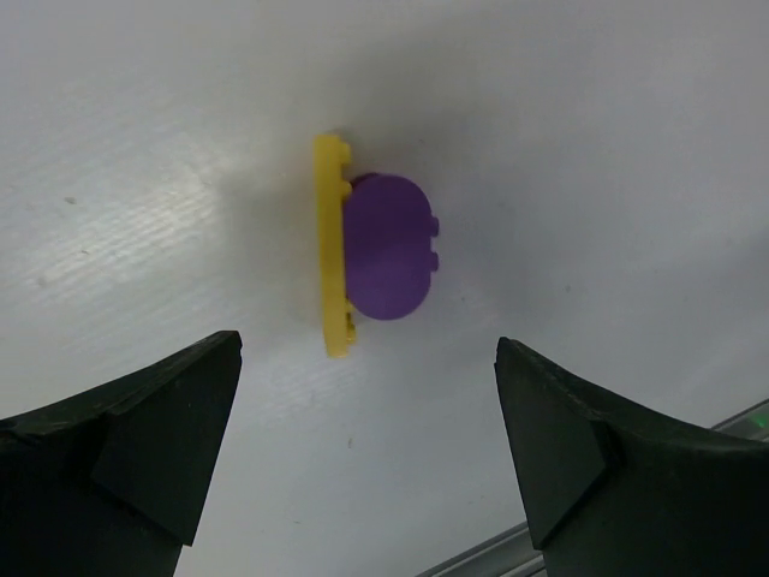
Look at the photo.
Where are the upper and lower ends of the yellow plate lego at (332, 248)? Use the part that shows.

(328, 135) and (337, 356)

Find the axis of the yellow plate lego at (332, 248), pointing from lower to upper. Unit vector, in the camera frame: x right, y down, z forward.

(-0.01, -0.96, -0.27)

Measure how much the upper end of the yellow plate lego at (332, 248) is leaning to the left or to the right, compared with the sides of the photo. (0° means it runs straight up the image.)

2 degrees to the left

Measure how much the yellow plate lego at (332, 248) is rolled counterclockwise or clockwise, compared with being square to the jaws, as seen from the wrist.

1 degree counterclockwise

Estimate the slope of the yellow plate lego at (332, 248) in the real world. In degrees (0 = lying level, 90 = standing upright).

1 degree

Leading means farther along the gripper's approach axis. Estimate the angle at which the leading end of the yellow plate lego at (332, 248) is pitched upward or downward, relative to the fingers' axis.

56 degrees upward

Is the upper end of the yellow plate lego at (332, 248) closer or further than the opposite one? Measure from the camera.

Closer

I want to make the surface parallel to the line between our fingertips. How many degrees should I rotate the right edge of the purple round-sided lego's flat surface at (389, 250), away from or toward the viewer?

Turn it 10 degrees toward the viewer

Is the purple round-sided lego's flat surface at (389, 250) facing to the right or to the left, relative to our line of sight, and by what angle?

11 degrees to the right

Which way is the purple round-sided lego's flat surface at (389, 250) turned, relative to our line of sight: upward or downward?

Downward

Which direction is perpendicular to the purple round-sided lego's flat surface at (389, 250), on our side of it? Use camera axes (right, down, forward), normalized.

(0.17, 0.27, -0.95)

